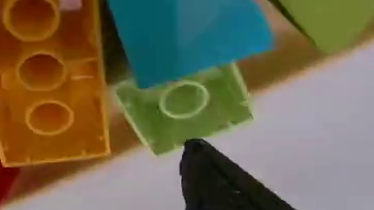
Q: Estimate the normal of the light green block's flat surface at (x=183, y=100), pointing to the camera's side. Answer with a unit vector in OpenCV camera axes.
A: [0.30, 0.61, -0.73]
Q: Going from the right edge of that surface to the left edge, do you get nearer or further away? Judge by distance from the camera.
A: nearer
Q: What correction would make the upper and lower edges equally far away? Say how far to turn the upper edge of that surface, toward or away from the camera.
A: turn it 39° away from the camera
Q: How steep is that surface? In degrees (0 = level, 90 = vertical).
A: 4°
